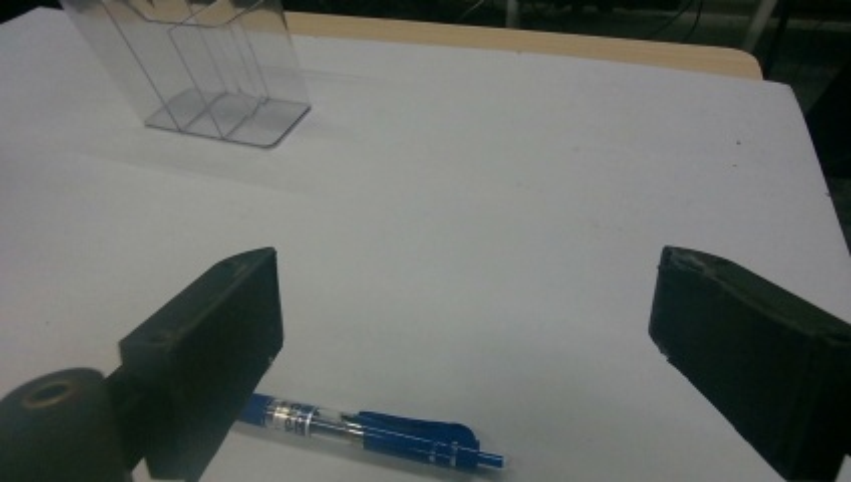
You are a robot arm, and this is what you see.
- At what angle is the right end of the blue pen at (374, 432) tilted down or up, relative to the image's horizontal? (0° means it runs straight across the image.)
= Down by 10 degrees.
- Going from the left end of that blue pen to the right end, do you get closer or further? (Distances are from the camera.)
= Closer.
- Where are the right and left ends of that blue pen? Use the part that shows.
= (503, 455) and (242, 408)
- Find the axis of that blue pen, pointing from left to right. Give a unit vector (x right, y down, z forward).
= [0.98, 0.08, -0.19]
